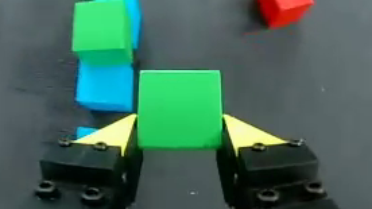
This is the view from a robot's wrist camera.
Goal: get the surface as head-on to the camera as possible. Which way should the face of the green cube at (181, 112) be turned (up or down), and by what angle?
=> Turn it 8 degrees down.
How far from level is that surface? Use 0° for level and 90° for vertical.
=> 1 degree.
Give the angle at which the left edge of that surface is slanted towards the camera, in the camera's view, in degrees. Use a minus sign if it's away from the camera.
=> -1
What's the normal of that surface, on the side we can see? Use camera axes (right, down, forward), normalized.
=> x=0.00, y=-0.16, z=-0.99
